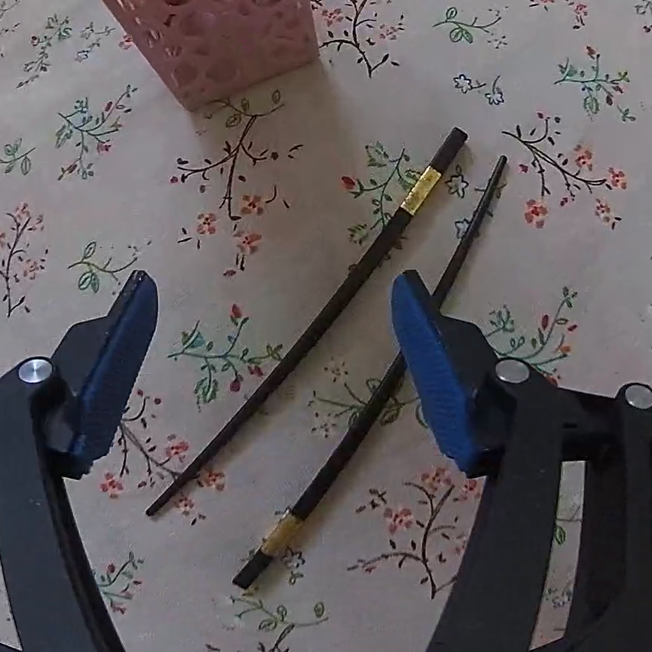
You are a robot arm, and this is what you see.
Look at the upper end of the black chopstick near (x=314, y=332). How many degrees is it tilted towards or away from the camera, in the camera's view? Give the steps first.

Ends: upper (x=461, y=130); lower (x=147, y=514)
Axis, lower to upper (right, down, forward): (0.62, -0.79, -0.02)
Result: 4° towards the camera

